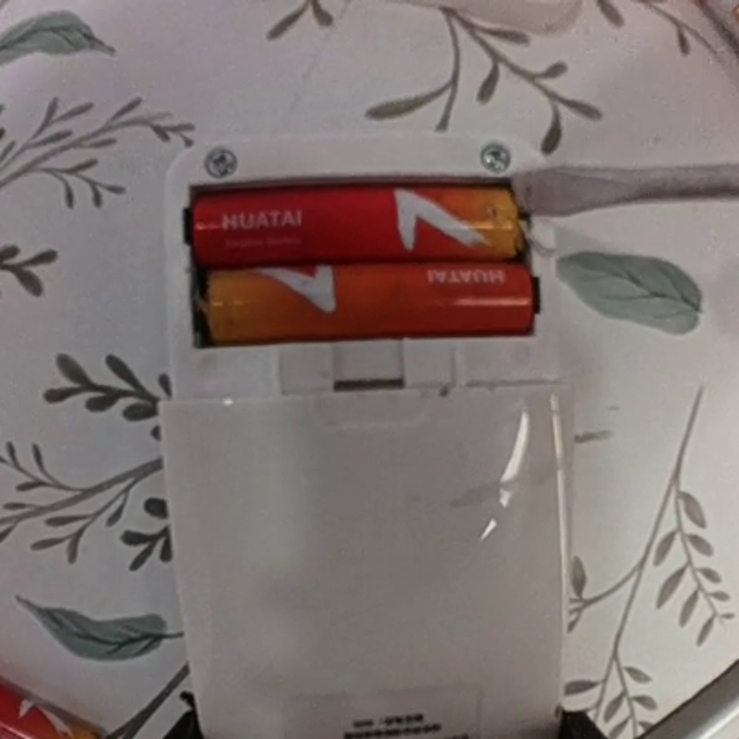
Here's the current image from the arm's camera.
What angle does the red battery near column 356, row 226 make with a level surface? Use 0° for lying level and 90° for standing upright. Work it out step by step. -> Ends: left column 190, row 233; right column 523, row 227
Axis, right to left (right, down, forward): (-1.00, 0.03, -0.06)
Up: (0.01, 0.06, -1.00)
Result: 3 degrees.
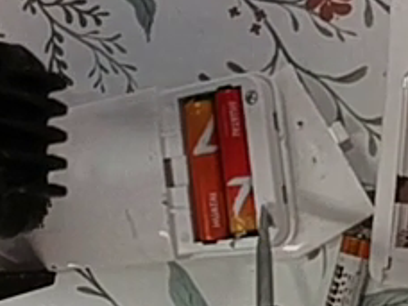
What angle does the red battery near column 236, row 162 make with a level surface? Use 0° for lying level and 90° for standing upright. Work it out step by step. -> Ends: upper column 227, row 88; lower column 245, row 236
Axis, lower to upper (right, down, forward): (-0.12, -0.99, 0.11)
Up: (-0.37, -0.11, -0.92)
Result: 3 degrees.
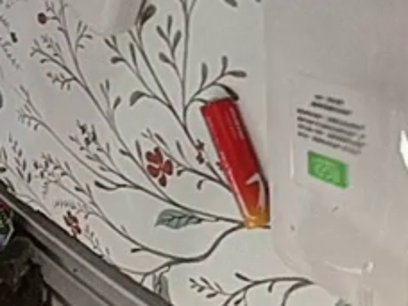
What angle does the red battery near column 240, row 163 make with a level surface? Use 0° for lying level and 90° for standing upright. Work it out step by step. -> Ends: lower column 263, row 227; upper column 217, row 99
Axis, upper to lower (right, down, forward): (0.33, 0.94, 0.12)
Up: (-0.73, 0.29, -0.63)
Result: 3 degrees.
